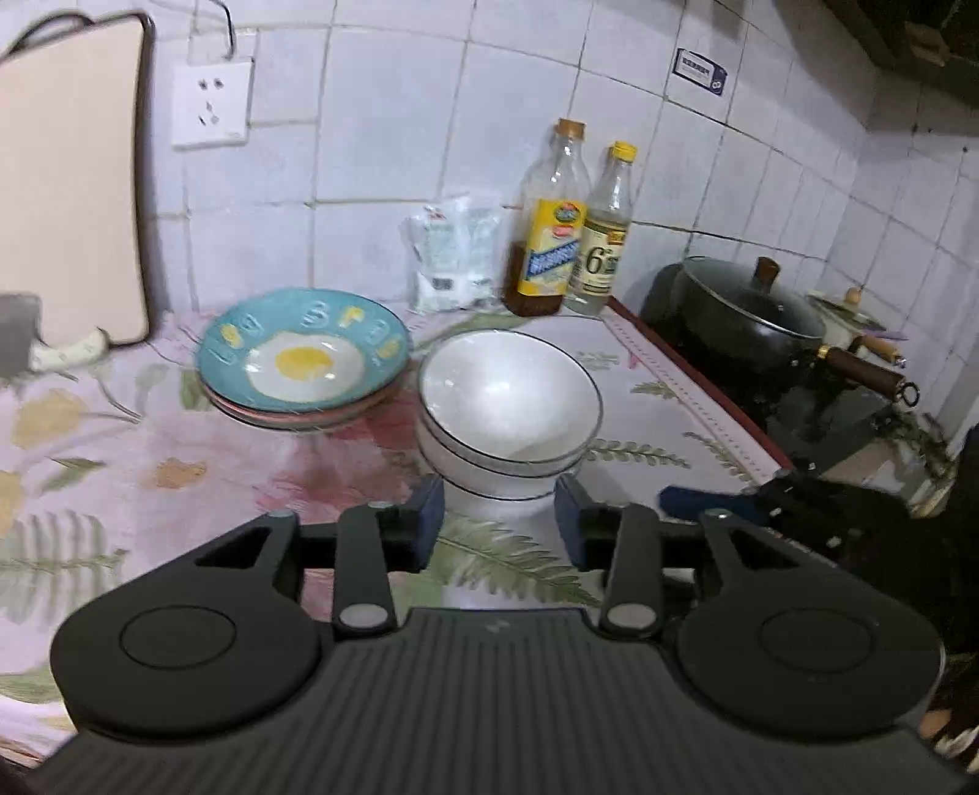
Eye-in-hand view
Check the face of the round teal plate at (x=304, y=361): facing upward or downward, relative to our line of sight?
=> Up.
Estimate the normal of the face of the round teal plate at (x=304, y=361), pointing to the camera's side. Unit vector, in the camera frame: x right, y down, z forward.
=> x=0.19, y=-0.77, z=-0.61
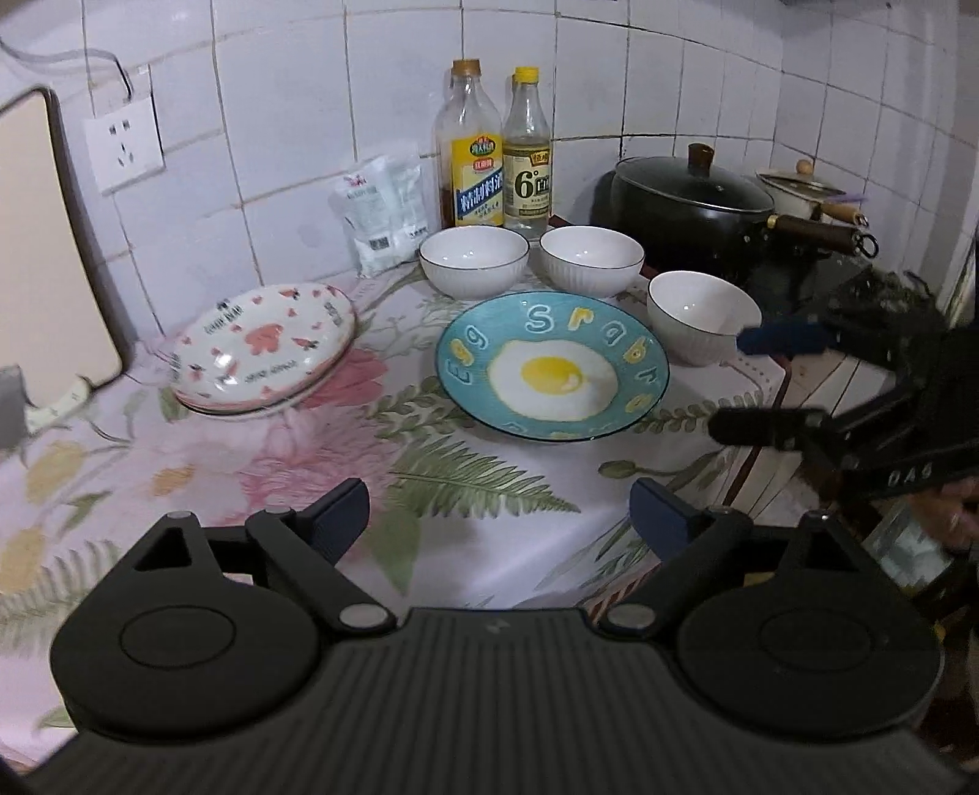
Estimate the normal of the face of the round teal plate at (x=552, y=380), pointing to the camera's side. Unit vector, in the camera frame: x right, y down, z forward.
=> x=-0.01, y=-0.71, z=-0.70
